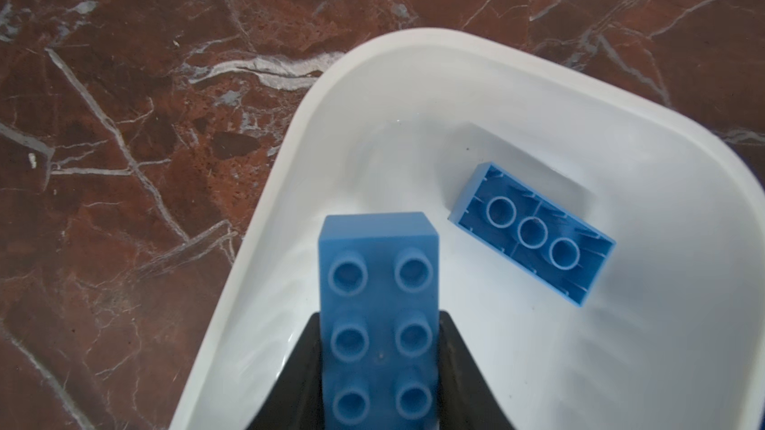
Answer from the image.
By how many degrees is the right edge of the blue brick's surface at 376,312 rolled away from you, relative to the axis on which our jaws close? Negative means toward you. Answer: 3
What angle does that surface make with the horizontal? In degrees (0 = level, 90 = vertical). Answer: 11°
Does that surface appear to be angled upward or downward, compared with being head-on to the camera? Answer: Down
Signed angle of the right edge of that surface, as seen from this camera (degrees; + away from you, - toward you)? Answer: 4
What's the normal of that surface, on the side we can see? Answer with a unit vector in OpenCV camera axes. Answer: (0.07, 0.23, -0.97)
